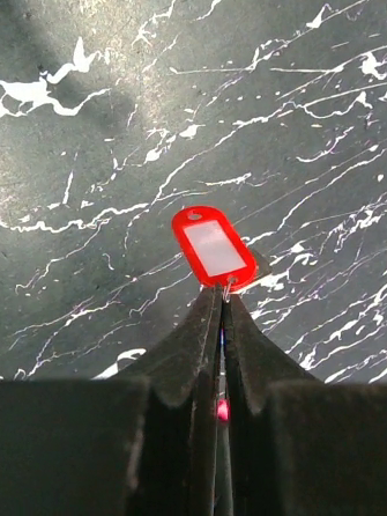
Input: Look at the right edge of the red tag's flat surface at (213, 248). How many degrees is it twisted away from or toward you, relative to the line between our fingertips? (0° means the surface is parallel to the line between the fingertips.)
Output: toward me by 4°
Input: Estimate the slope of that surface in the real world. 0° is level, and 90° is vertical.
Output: 85°
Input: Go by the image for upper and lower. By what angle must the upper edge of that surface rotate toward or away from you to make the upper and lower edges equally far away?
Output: turn it toward me by 44°
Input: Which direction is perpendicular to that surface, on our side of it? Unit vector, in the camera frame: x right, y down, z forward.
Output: x=-0.13, y=-0.67, z=-0.73
